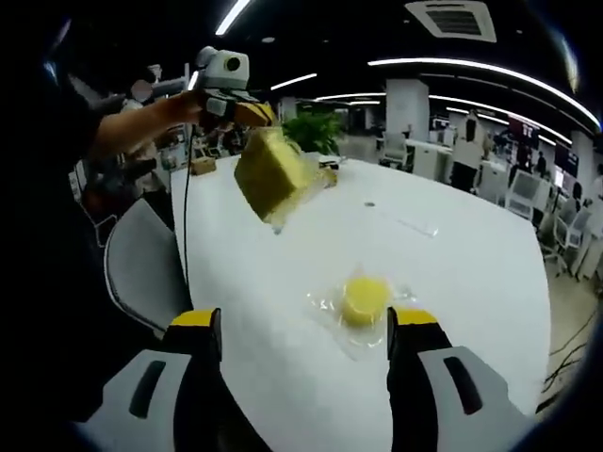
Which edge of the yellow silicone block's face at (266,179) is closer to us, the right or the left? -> Right
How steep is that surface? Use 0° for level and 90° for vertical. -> 73°
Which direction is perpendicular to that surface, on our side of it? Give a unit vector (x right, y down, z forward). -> [-0.53, 0.18, -0.83]
